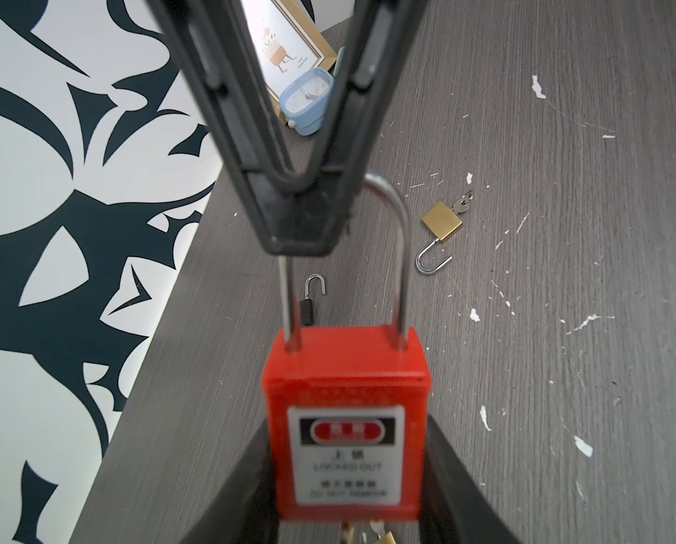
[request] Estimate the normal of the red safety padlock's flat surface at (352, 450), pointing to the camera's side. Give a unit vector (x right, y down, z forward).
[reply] x=-0.04, y=0.33, z=-0.94
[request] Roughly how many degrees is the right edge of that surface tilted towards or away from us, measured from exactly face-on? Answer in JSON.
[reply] {"direction": "none", "degrees": 0}
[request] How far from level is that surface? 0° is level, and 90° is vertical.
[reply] 52°.
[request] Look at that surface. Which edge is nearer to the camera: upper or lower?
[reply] Upper.
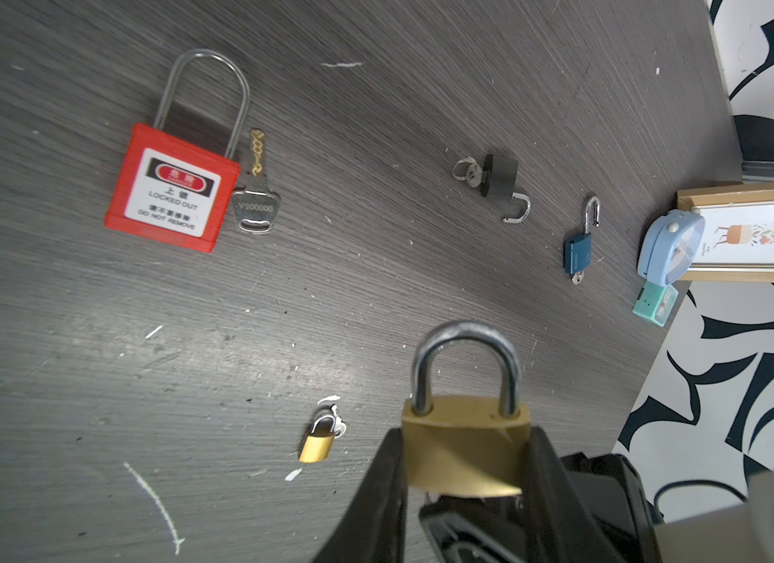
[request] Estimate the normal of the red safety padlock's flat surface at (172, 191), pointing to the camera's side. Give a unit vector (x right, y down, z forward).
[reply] x=0.36, y=0.32, z=-0.87
